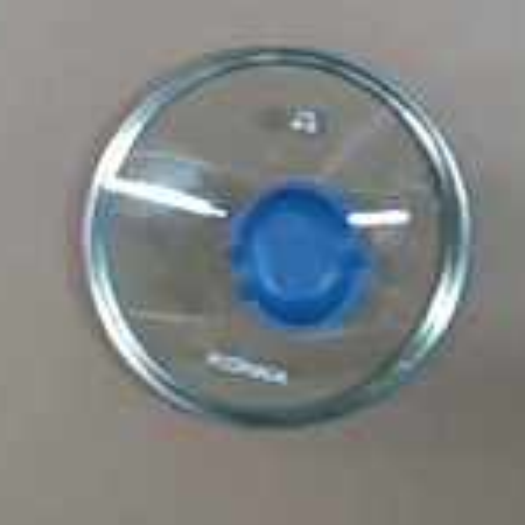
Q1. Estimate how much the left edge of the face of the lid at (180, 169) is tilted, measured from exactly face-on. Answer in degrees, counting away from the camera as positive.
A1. -5

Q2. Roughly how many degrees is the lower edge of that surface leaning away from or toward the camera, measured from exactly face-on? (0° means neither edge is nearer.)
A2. away by 4 degrees

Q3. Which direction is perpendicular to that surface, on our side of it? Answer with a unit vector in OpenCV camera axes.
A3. (0.15, 0.14, -0.98)

